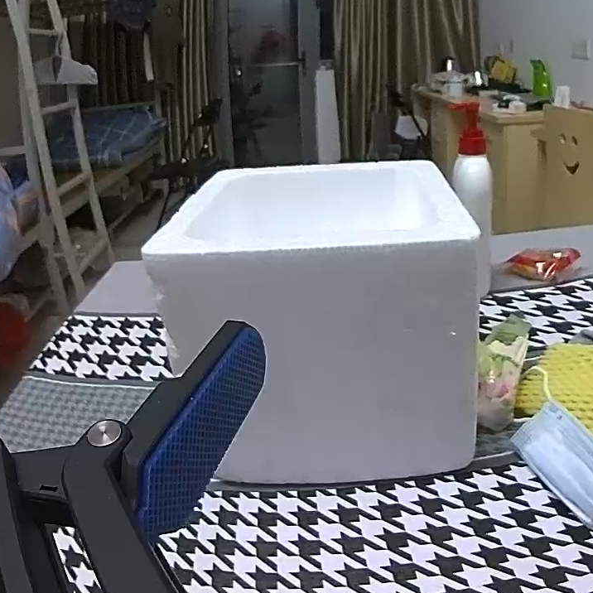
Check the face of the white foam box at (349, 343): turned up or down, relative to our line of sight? down
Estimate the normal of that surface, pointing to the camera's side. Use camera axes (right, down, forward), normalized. [-0.10, 0.45, -0.89]
